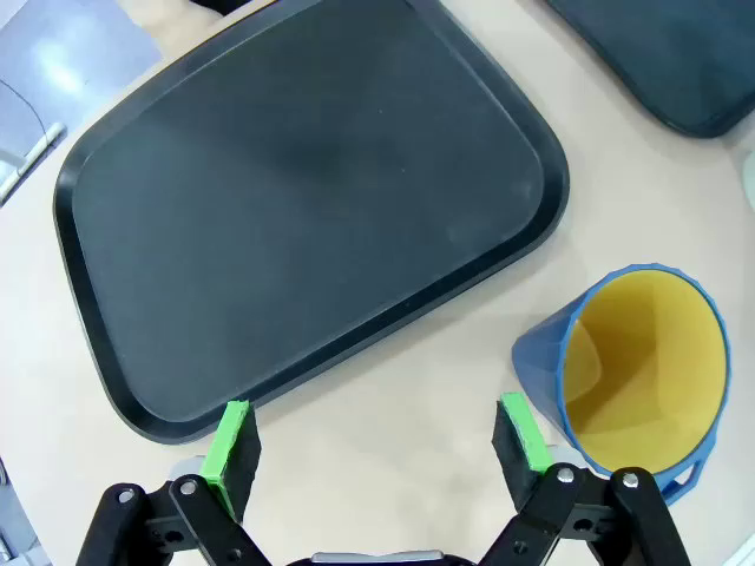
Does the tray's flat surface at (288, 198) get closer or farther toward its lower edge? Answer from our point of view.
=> Closer.
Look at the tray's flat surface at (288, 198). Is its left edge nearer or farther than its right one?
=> Farther.
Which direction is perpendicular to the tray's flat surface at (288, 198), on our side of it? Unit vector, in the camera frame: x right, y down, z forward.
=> (-0.10, -0.13, -0.99)
